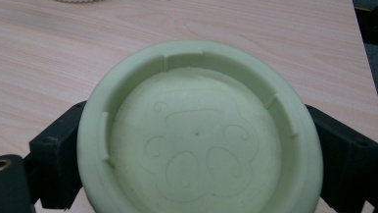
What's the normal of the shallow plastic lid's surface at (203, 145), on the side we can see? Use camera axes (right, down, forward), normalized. (0.10, -0.40, -0.91)
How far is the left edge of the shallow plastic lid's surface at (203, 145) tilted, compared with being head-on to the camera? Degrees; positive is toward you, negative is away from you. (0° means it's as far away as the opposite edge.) 9
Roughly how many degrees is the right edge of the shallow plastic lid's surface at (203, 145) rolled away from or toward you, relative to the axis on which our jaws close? Away by 1°.
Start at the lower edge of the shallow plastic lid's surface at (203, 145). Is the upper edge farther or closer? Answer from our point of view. Farther.
